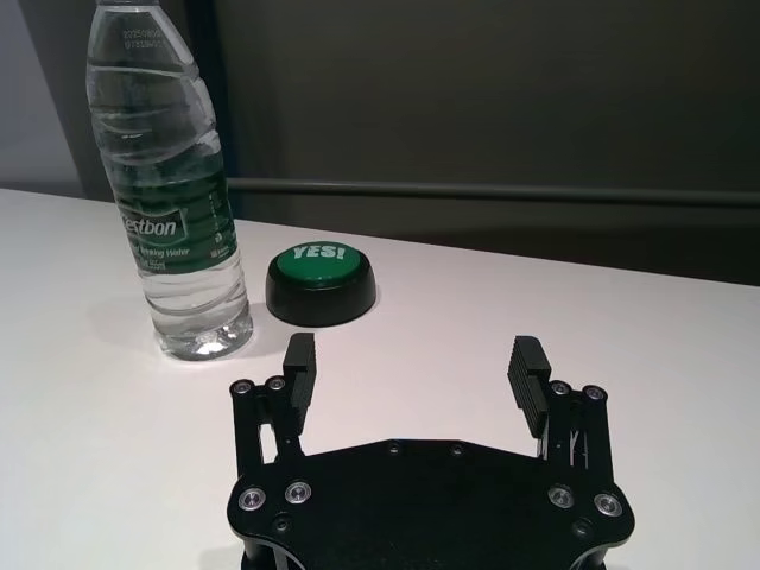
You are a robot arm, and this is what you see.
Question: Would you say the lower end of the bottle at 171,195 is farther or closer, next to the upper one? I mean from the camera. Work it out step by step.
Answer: Ends: lower 211,357; upper 123,0
Axis, upper to lower (right, down, forward): (0.03, 0.88, 0.48)
Result: farther

